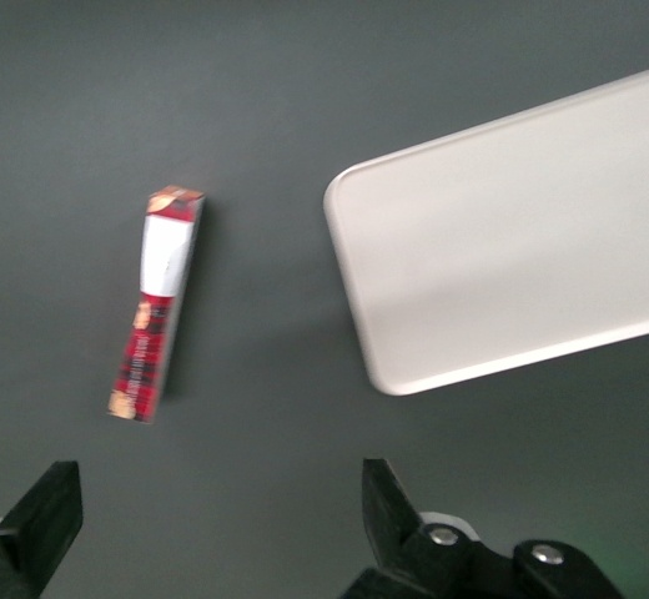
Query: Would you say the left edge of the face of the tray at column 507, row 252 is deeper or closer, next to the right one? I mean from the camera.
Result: closer
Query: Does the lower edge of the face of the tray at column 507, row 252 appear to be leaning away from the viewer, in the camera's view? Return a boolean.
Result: true
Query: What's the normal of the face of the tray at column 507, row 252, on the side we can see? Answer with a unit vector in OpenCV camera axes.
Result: x=0.09, y=0.26, z=-0.96
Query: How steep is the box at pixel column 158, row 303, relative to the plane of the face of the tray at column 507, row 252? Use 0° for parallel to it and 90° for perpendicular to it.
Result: 0°
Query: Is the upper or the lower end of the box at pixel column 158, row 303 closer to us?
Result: upper
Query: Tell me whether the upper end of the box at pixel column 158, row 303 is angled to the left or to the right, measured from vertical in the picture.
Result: right
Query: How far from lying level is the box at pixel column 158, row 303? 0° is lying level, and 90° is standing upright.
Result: 2°
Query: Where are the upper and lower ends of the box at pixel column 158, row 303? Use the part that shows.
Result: column 182, row 188 and column 133, row 420
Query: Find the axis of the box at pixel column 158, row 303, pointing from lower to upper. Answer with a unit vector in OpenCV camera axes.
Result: x=0.29, y=-0.93, z=-0.22
